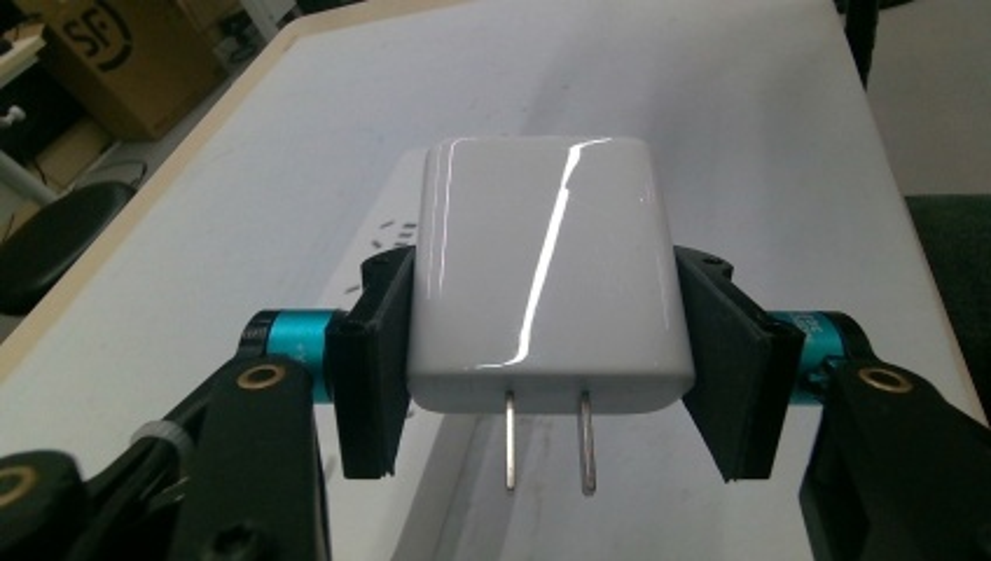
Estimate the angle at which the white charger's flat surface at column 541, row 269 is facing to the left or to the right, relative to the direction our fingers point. 5° left.
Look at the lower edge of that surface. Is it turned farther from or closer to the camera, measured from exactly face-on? Closer.
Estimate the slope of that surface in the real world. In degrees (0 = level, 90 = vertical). 17°.
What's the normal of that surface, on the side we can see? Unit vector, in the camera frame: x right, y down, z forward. [-0.06, -0.46, -0.89]
